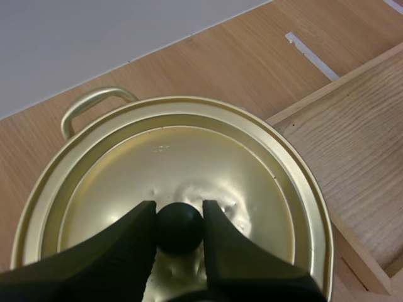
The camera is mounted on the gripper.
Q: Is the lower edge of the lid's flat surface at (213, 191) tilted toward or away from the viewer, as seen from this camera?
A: Toward the viewer.
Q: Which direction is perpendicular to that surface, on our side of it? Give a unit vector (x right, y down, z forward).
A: (-0.01, -0.40, -0.91)
